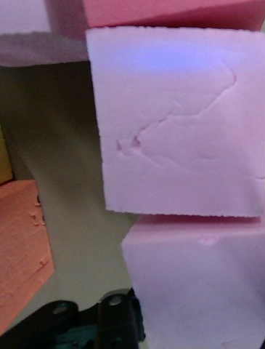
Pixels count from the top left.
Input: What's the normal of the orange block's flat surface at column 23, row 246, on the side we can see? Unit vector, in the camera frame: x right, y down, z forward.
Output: [0.97, -0.05, -0.25]
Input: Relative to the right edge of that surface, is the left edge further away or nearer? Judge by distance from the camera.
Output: nearer
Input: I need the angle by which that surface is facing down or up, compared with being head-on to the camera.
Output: 0°
